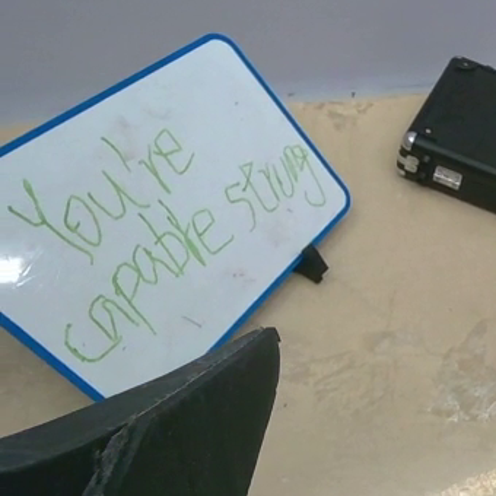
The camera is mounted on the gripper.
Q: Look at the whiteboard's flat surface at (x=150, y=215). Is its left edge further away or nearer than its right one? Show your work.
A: Normal (right, down, forward): [0.44, -0.17, -0.88]
Result: nearer
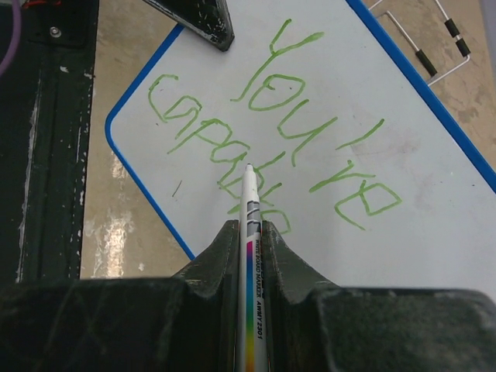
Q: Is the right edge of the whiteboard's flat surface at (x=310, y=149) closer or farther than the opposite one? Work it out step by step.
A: Normal (right, down, forward): [-0.38, 0.15, -0.91]
Result: closer
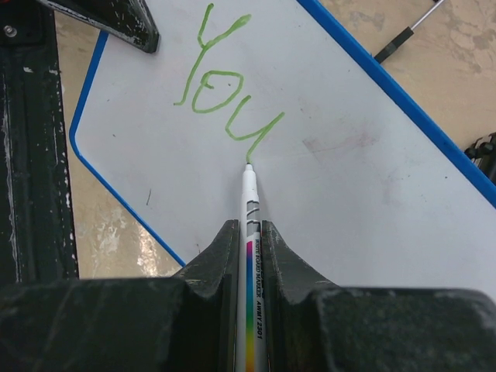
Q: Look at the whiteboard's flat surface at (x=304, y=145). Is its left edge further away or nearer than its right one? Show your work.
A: Normal (right, down, forward): [-0.44, 0.39, -0.81]
Result: further away
